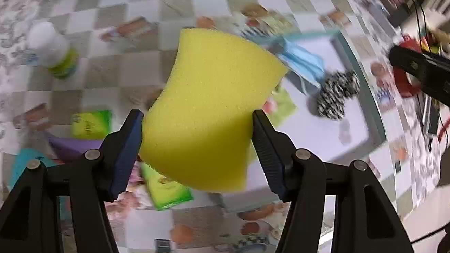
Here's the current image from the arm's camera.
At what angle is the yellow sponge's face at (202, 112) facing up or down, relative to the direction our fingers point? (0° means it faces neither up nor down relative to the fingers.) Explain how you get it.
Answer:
Normal (right, down, forward): x=0.14, y=-0.15, z=-0.98
Fingers: x=-0.14, y=-0.55, z=0.82
Result: 42 degrees up
